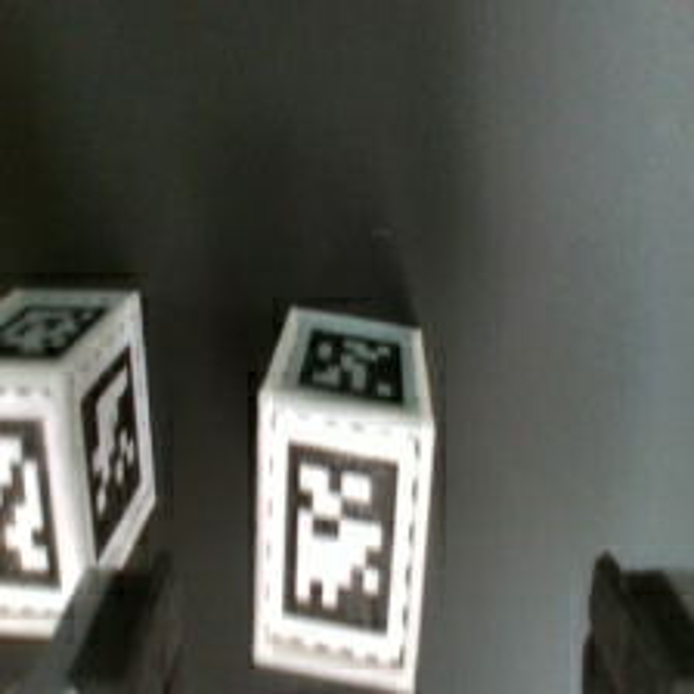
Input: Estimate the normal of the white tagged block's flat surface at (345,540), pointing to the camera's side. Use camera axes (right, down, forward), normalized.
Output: x=-0.07, y=0.30, z=-0.95
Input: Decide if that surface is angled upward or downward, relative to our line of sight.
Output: down
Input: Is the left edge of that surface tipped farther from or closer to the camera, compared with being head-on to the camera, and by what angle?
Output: farther by 5°
